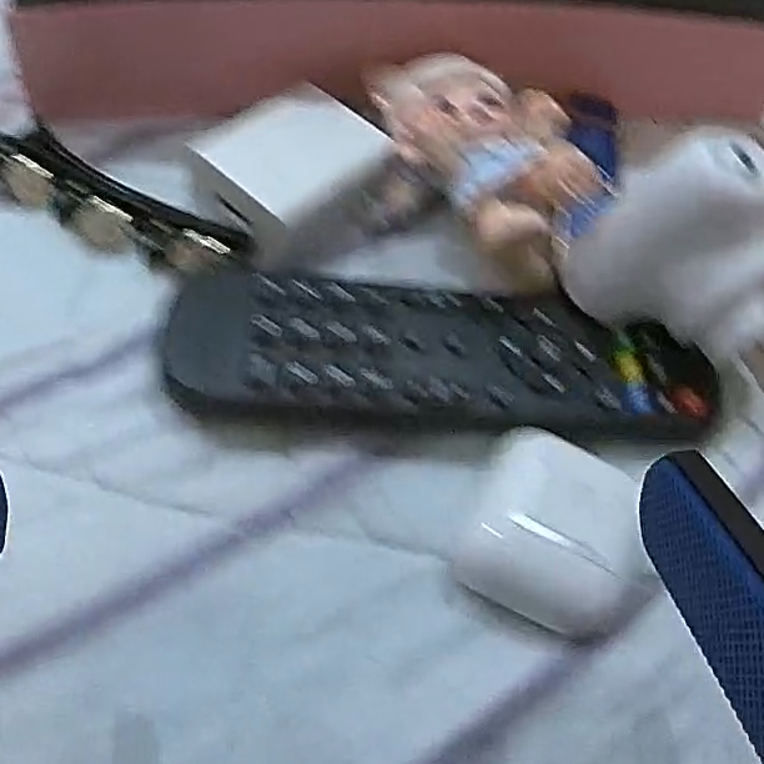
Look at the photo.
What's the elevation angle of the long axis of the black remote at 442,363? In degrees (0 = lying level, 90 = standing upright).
3°

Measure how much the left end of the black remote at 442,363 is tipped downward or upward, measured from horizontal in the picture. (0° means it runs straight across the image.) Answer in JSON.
{"direction": "up", "degrees": 6}

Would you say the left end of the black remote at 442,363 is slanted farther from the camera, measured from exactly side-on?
No

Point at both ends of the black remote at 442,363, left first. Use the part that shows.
164,328 and 719,387

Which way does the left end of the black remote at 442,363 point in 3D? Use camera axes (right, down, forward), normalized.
[-0.98, -0.11, -0.13]

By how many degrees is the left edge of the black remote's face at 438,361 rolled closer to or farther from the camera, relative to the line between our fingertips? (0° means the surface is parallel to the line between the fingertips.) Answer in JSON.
{"direction": "closer", "degrees": 5}

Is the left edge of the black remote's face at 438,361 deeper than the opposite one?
No

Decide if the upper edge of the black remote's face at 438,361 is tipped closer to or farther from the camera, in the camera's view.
Farther

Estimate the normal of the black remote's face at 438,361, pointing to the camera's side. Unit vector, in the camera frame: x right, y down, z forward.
[0.16, -0.50, -0.85]

